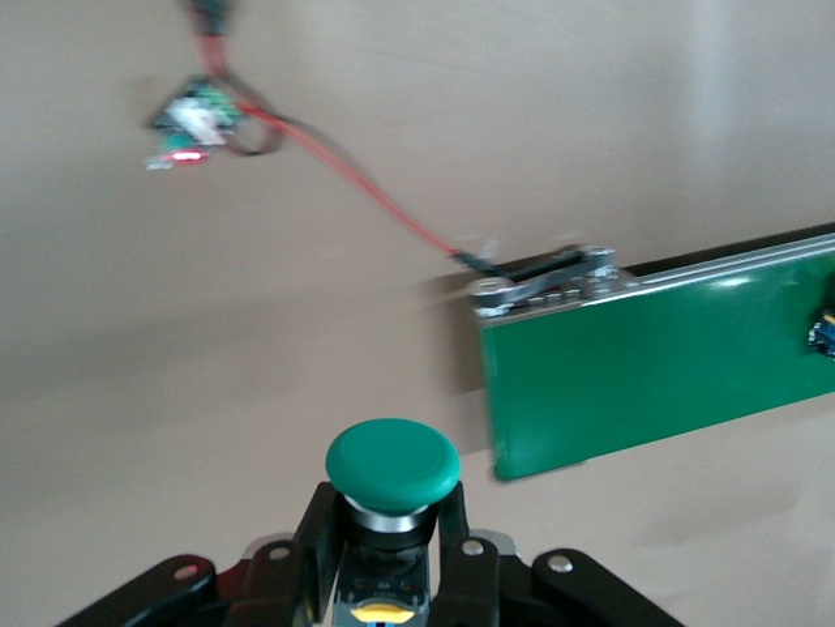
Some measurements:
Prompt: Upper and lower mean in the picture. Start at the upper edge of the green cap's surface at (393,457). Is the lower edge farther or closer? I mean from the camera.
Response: closer

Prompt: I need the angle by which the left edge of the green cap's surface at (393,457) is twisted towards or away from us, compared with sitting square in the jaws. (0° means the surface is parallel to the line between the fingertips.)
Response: towards us by 1°

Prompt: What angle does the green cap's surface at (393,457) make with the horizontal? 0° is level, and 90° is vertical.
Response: 87°

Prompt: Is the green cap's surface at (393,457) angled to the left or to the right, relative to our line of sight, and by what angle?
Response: to the left by 3°

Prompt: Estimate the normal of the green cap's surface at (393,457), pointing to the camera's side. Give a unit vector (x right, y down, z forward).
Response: (0.00, -0.90, -0.44)

